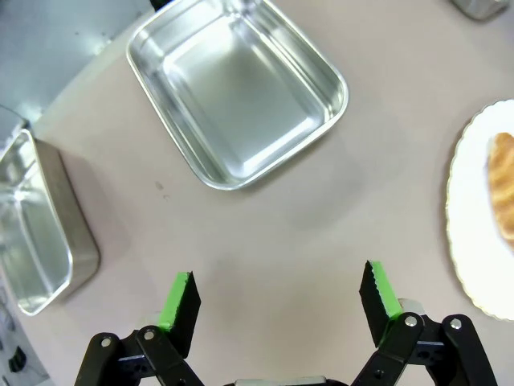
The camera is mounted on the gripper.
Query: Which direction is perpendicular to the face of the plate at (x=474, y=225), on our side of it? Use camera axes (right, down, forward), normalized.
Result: (-0.12, -0.09, -0.99)
